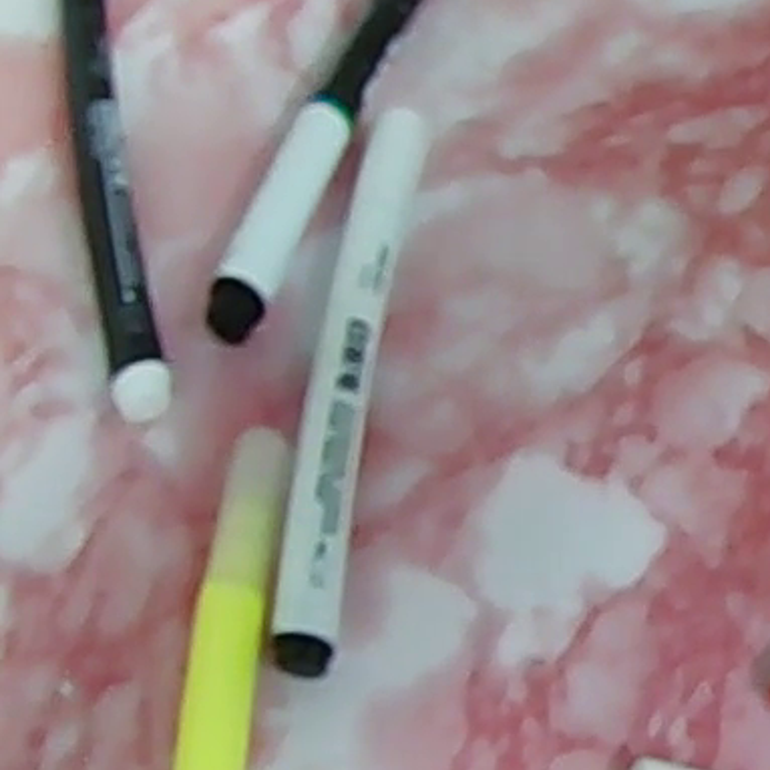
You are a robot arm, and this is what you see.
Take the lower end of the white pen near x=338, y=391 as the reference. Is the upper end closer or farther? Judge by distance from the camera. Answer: Farther.
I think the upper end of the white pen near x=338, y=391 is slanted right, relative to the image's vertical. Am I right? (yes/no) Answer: Yes.
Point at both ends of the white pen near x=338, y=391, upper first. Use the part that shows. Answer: x=403, y=109 and x=302, y=676
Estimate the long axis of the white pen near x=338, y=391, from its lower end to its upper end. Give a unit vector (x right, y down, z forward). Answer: (0.15, -0.85, 0.50)
